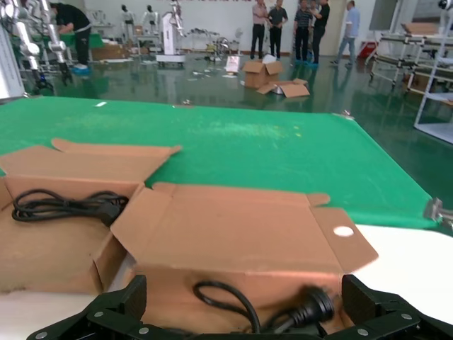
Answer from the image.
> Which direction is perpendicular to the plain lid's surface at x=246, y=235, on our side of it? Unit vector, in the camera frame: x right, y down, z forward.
[0.05, -0.93, -0.36]
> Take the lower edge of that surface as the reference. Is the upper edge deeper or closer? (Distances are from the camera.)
Deeper
